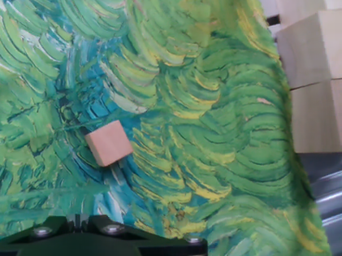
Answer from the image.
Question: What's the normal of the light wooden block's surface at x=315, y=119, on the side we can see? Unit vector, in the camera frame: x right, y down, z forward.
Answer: [-0.92, 0.09, -0.38]

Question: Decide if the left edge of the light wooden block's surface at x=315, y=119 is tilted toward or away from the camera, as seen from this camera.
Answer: away

